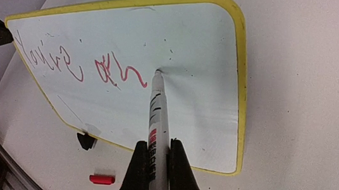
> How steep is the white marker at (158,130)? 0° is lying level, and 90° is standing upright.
36°
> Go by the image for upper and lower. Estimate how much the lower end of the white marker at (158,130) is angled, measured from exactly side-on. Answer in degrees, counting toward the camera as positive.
56
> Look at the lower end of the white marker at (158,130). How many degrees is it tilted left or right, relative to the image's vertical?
0°
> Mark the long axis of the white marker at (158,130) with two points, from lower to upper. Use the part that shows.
(159,189) and (158,70)
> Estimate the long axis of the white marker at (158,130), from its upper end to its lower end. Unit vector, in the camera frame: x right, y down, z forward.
x=0.05, y=0.50, z=-0.86
